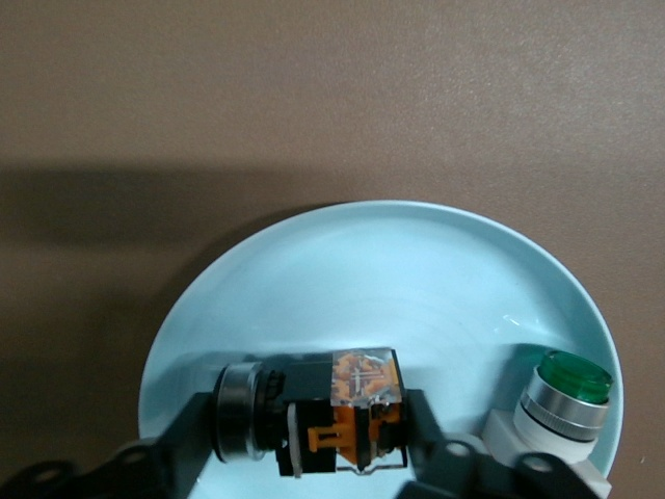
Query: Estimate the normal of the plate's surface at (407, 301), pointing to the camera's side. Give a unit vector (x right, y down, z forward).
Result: [0.00, 0.28, -0.96]
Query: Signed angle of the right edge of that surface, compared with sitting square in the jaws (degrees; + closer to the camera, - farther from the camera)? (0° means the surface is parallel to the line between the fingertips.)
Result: 0
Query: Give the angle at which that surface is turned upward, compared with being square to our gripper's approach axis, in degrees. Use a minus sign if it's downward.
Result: -12
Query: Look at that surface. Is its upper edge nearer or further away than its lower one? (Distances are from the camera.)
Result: nearer
